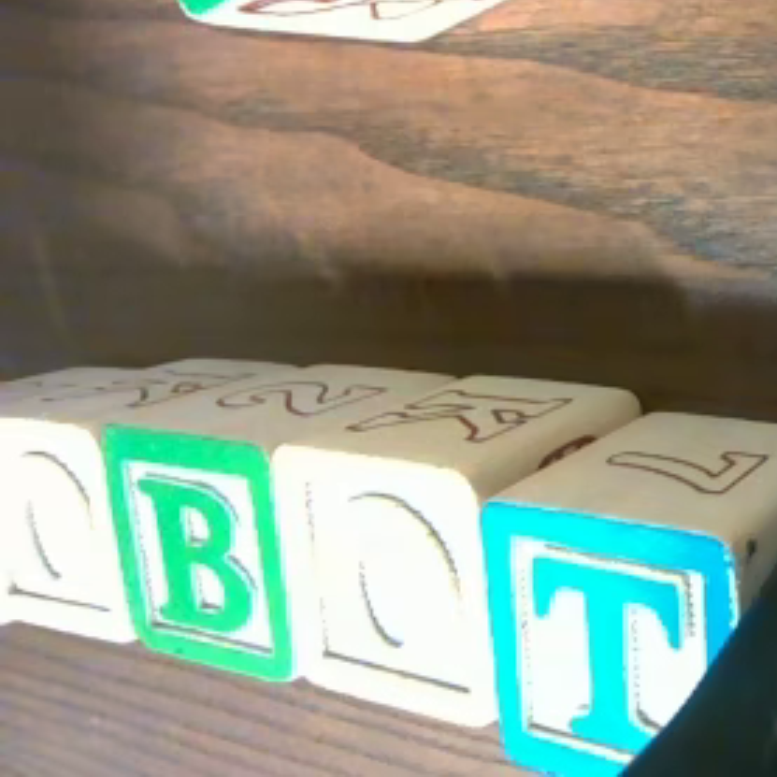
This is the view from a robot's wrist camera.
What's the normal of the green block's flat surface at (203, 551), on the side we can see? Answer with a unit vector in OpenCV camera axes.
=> [-0.74, 0.25, -0.62]
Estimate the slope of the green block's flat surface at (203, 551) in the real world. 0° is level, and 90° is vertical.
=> 0 deg
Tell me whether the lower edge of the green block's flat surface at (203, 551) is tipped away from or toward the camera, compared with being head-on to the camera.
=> away
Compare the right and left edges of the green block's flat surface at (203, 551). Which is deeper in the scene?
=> left
